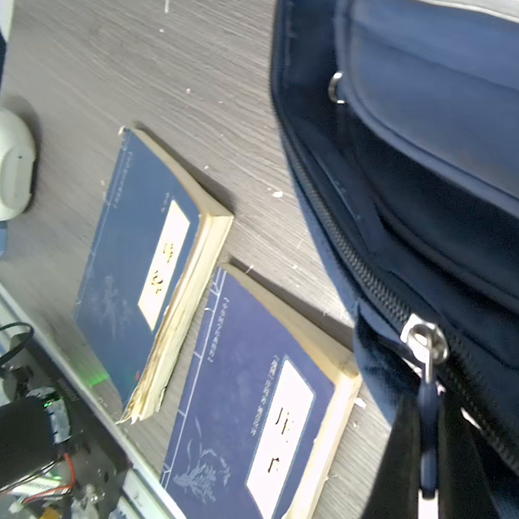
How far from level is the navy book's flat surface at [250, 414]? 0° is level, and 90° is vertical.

8 degrees

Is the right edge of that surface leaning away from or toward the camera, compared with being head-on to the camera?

Toward the camera

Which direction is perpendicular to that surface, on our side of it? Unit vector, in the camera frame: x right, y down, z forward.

x=-0.83, y=0.06, z=-0.55

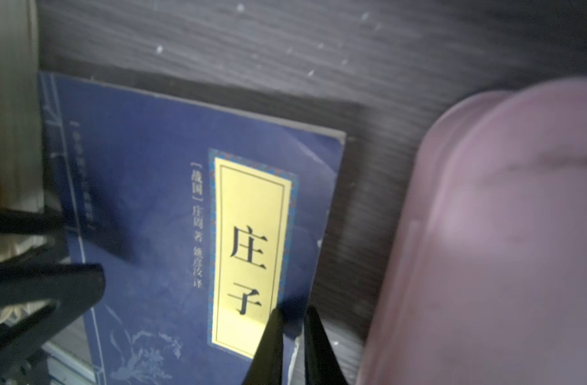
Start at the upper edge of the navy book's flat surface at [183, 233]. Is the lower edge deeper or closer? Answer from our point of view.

Deeper

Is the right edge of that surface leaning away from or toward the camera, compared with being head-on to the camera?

Toward the camera

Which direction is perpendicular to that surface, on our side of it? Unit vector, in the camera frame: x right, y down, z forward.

x=-0.24, y=0.29, z=-0.93

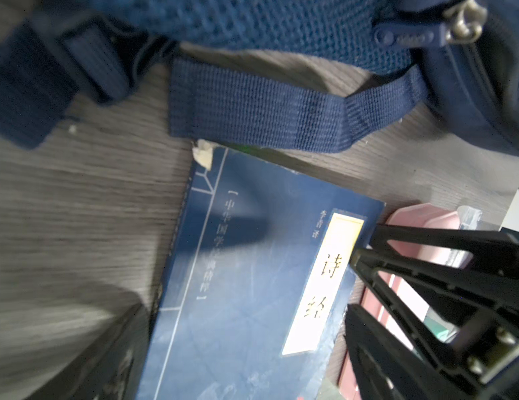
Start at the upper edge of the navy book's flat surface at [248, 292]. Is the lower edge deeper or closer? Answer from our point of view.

Deeper

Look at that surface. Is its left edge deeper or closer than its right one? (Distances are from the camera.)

Closer

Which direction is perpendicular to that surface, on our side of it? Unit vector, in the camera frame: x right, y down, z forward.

x=0.52, y=0.27, z=-0.81

